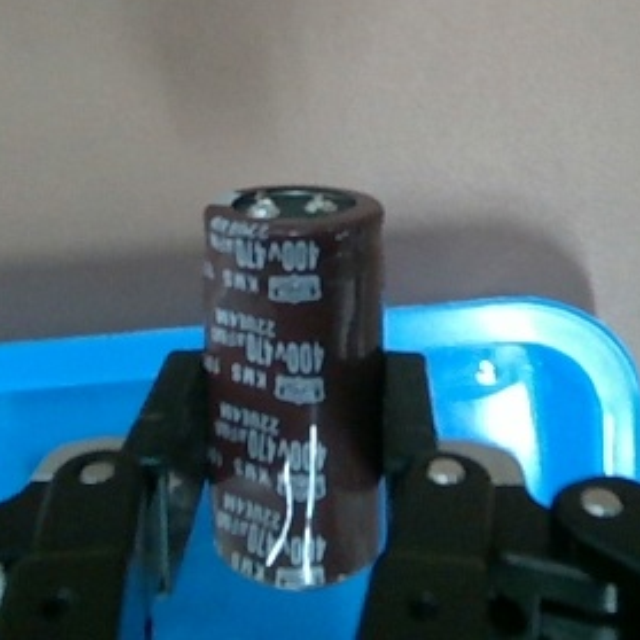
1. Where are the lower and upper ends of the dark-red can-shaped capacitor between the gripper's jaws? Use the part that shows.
(x=291, y=589) and (x=289, y=187)
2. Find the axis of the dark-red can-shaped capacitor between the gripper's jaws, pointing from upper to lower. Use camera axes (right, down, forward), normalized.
(0.00, 0.93, 0.37)
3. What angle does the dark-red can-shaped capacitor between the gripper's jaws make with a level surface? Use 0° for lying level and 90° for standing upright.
4 deg
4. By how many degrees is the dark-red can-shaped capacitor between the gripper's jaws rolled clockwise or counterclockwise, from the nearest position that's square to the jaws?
1 deg clockwise
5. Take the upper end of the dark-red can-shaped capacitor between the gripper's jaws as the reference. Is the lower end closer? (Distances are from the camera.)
No
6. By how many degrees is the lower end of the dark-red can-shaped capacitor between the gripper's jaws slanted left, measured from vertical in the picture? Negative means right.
0
